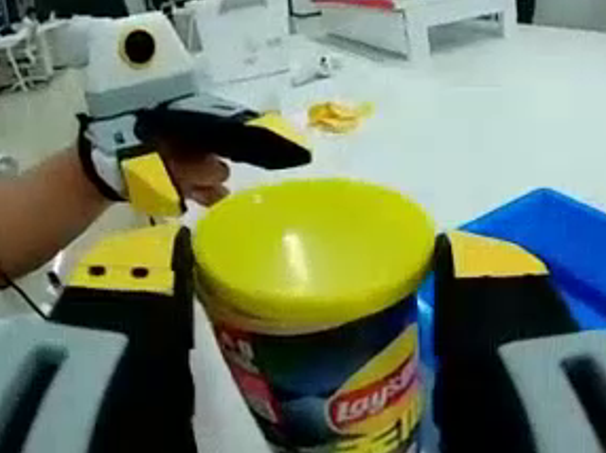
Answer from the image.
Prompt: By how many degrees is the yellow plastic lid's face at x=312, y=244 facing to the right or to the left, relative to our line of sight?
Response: 0°.

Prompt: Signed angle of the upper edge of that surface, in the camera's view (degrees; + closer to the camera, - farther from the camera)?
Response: -51

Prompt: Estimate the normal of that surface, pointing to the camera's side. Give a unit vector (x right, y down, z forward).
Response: x=0.00, y=-0.80, z=-0.60

